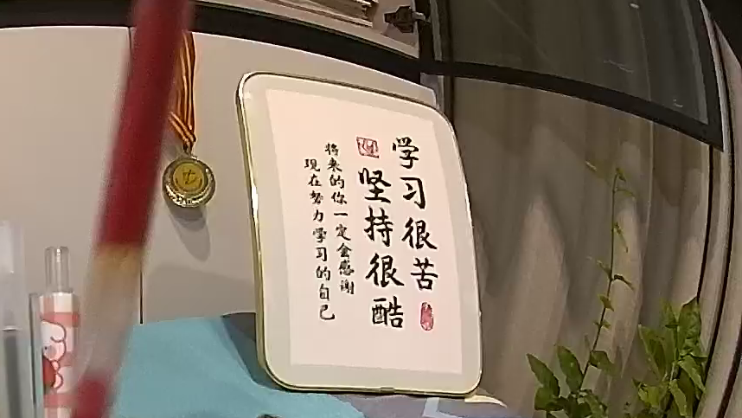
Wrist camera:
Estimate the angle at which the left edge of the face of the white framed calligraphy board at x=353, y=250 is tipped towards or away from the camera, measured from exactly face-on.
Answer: 26° towards
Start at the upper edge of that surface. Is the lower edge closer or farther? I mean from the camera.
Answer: closer
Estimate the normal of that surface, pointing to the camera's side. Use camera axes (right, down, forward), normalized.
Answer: (0.46, -0.30, -0.84)
